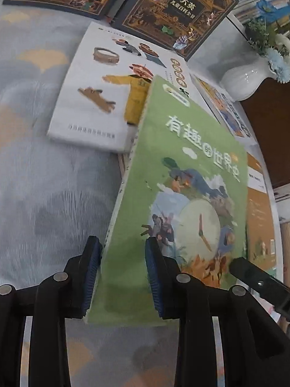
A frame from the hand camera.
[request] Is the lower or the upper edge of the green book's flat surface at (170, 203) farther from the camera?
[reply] Upper
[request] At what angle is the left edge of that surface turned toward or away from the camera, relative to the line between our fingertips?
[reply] Toward by 25°
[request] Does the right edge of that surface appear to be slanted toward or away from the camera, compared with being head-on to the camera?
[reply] Away
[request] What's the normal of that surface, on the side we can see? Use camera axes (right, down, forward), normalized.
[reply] [0.54, -0.18, -0.82]
